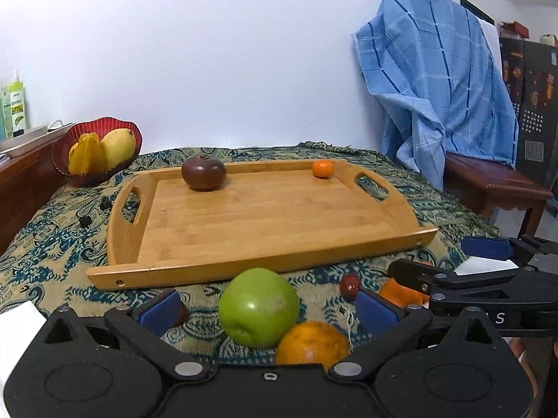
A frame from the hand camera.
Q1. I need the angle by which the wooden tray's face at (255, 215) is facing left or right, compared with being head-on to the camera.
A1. 1 degree right

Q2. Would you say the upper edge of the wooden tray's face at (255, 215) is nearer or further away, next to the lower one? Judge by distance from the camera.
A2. further away

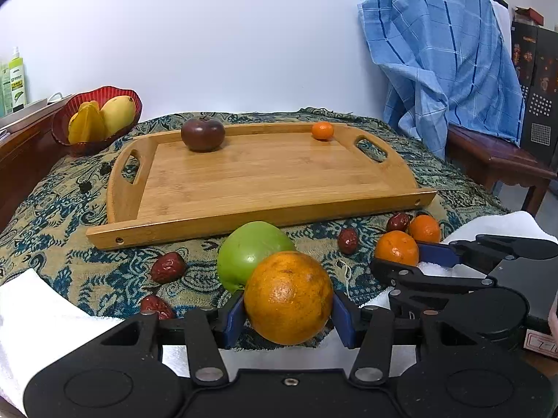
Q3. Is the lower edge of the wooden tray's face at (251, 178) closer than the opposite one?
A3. yes

